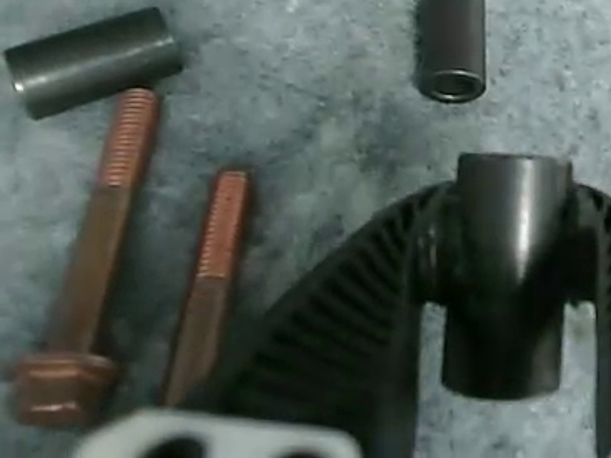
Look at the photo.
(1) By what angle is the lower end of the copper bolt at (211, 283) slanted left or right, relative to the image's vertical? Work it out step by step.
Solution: Ends: lower (183, 406); upper (237, 171)
Result: 13 degrees left
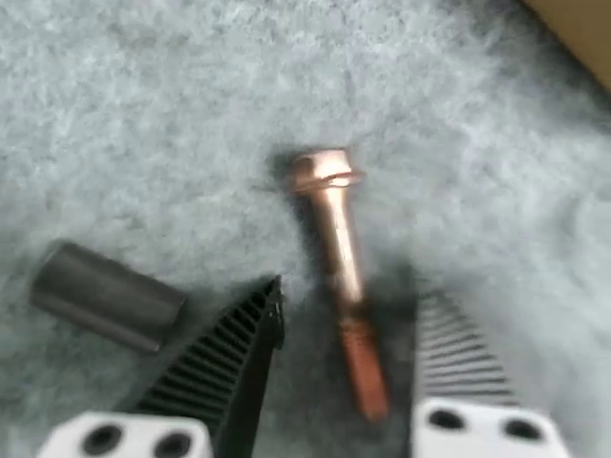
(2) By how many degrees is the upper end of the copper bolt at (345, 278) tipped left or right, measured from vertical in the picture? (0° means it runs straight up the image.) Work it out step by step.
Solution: Ends: upper (317, 150); lower (375, 419)
Result: 12 degrees left
